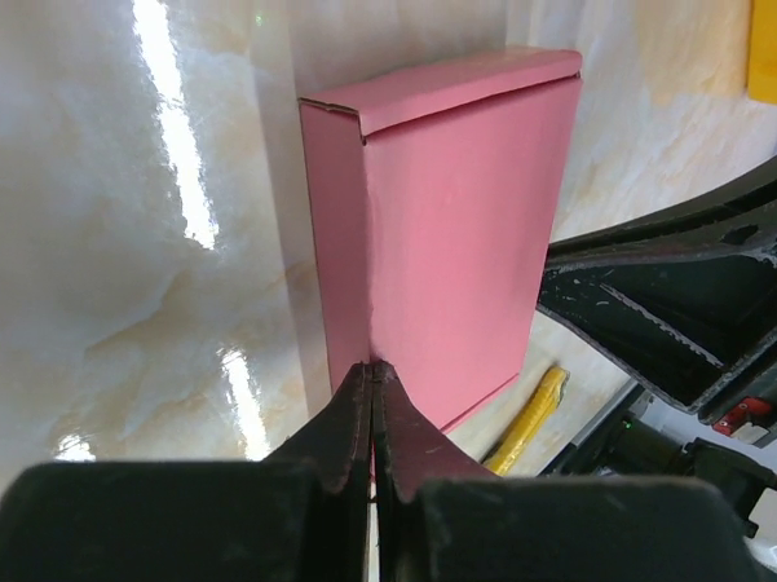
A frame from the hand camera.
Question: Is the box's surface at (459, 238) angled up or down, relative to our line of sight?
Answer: Down.

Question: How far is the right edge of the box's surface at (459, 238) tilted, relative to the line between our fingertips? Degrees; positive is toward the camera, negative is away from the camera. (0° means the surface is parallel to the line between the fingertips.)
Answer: -39

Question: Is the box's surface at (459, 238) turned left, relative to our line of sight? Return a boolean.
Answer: False

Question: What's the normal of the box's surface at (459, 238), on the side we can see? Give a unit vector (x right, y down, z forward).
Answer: [0.65, 0.43, -0.63]

